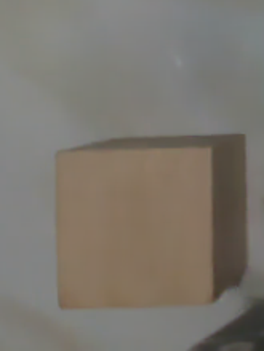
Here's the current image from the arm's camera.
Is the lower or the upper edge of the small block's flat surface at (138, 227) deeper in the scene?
Lower

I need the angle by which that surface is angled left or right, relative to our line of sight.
Left by 21°

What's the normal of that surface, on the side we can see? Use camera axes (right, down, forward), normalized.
[-0.36, 0.11, -0.93]

